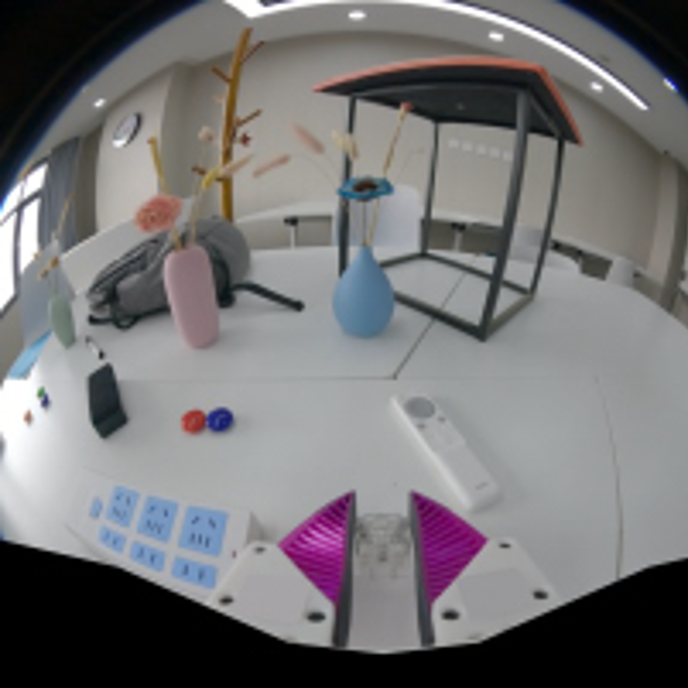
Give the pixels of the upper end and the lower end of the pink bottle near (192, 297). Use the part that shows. (183, 247) and (205, 346)
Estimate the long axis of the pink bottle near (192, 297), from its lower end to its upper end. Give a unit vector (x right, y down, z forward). [-0.03, -0.85, -0.52]
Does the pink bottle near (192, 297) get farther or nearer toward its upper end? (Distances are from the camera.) nearer
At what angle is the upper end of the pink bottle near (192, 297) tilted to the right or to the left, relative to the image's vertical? to the left by 13 deg
